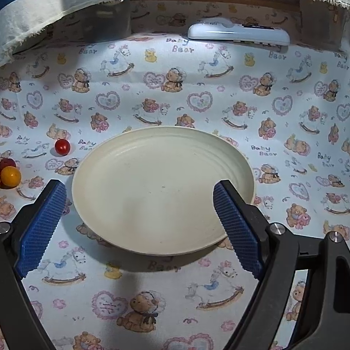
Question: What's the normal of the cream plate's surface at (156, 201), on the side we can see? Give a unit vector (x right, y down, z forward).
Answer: x=0.01, y=-0.71, z=-0.70

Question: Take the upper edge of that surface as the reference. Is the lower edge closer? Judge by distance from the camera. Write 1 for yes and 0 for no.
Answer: 1

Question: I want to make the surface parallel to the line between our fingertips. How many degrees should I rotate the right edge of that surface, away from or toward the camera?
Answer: Turn it away from the camera by 5°.

